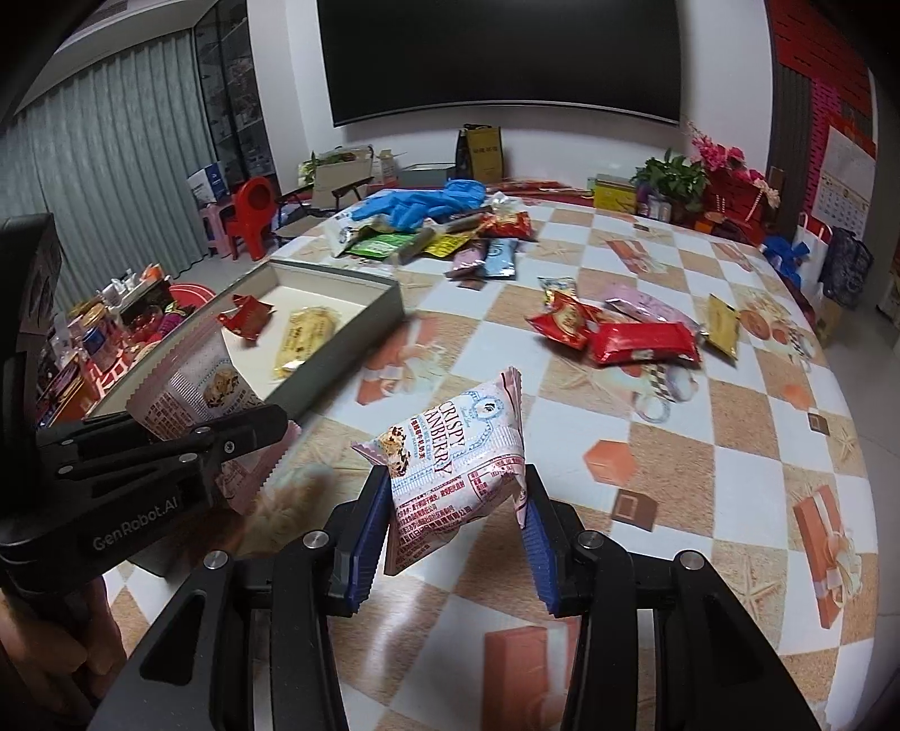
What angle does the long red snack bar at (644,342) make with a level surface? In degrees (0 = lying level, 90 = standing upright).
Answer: 6°.
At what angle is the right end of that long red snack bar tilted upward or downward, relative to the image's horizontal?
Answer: Upward by 2°.
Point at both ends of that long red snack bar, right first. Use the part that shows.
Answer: (698,341) and (589,345)
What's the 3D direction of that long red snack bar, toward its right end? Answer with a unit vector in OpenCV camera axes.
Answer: x=0.98, y=-0.06, z=-0.20
